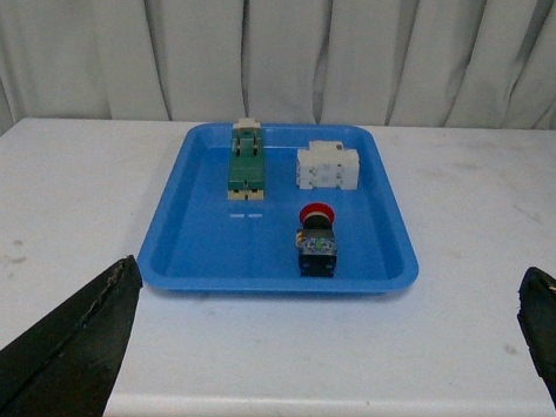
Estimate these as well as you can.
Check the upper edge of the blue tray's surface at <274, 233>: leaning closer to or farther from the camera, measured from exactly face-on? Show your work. Normal (right, down, forward): [0.01, -0.80, -0.60]
Result: farther from the camera
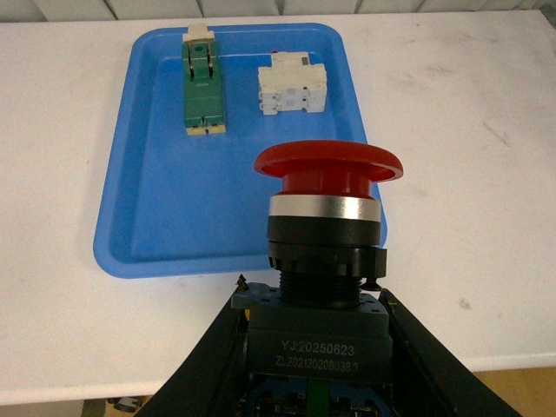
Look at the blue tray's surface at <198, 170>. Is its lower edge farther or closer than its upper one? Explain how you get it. Normal (right, down, forward): [0.00, -0.47, -0.88]
Result: closer
